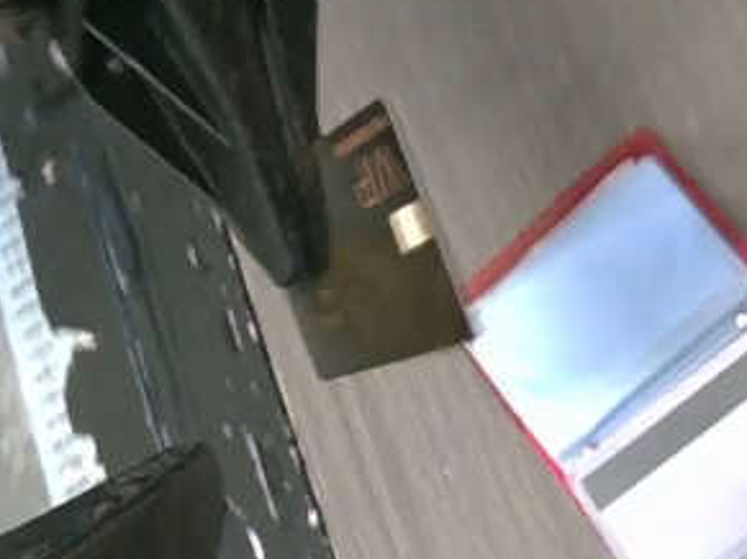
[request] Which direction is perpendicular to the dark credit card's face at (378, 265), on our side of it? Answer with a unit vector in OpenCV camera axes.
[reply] [-0.79, 0.33, -0.52]
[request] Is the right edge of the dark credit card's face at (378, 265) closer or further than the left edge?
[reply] closer
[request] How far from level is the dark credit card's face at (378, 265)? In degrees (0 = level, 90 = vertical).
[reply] 37°
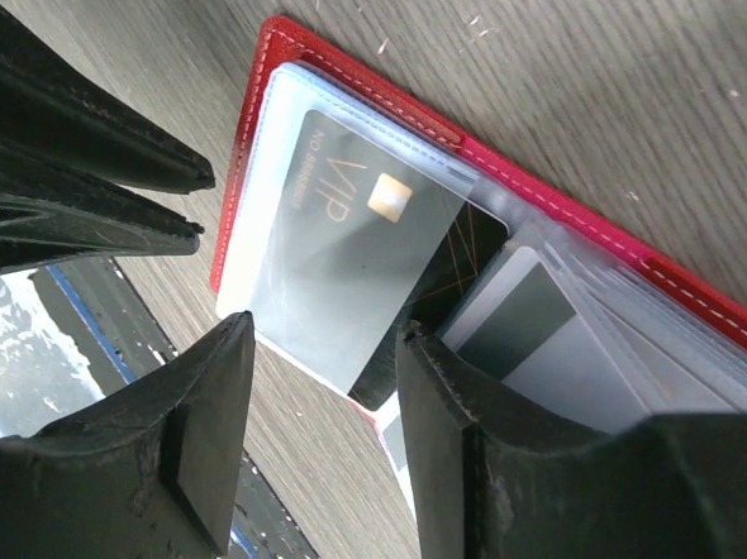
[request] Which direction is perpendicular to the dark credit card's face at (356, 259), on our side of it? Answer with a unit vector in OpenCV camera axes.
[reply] [-0.47, 0.49, -0.74]
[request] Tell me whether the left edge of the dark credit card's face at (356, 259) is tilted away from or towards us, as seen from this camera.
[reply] away from us
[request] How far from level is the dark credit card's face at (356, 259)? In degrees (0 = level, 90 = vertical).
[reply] 4°
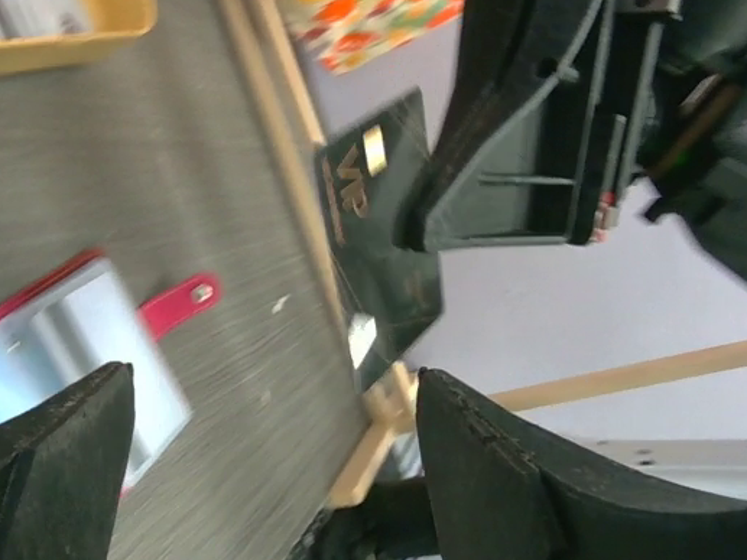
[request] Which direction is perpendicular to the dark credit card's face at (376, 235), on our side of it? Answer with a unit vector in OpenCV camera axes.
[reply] [0.78, 0.15, -0.61]
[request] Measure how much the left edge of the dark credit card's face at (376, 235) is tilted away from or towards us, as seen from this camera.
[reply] towards us by 52°
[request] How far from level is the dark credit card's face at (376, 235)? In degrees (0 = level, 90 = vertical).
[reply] 32°
